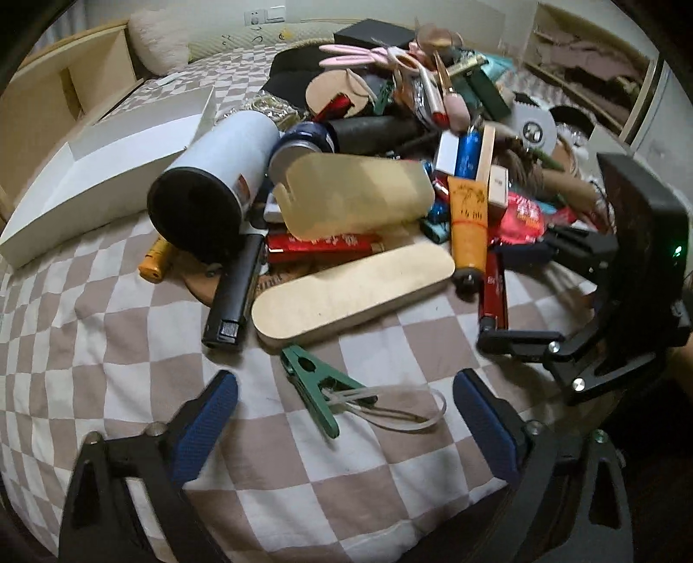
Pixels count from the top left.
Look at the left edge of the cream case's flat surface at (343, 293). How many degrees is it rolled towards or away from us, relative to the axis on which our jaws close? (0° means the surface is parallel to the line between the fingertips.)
4° towards us
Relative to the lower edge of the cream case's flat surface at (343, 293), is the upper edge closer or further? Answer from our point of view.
Further
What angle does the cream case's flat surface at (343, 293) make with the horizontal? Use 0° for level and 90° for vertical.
2°
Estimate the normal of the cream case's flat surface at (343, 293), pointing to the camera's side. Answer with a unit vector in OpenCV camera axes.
x=0.10, y=-0.55, z=-0.83
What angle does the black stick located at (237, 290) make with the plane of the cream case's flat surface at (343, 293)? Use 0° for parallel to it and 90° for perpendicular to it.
2°
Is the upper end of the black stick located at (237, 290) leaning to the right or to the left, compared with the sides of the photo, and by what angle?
21° to the right
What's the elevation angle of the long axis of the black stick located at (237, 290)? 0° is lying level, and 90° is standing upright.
4°
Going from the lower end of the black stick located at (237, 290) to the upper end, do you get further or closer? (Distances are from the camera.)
Further
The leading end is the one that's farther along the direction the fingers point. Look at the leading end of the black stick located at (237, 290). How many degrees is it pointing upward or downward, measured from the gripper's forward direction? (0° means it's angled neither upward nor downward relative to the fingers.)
42° upward
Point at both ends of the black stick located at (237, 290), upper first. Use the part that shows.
(262, 231) and (216, 350)
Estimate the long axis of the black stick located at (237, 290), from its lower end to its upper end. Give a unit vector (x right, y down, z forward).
x=0.11, y=-0.80, z=0.59
